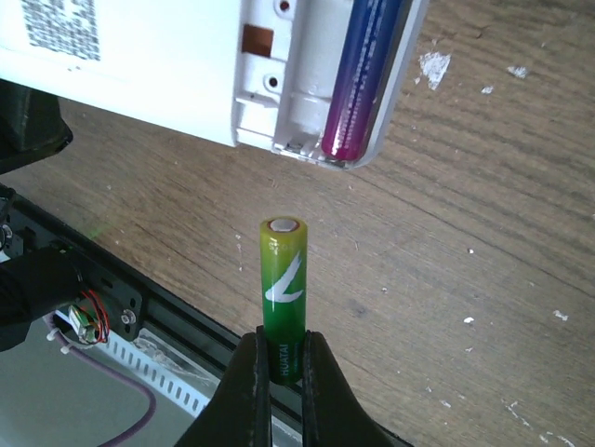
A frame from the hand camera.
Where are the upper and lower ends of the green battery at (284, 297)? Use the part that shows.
(284, 216) and (285, 384)
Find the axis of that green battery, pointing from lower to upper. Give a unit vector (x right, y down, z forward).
x=0.01, y=-0.90, z=-0.43
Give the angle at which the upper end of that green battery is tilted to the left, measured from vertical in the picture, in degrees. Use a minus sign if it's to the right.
0
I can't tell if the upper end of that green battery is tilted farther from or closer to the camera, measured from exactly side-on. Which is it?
closer
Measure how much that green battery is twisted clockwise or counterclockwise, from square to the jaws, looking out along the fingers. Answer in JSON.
{"direction": "CW", "degrees": 1}
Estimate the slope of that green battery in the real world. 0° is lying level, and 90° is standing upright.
7°
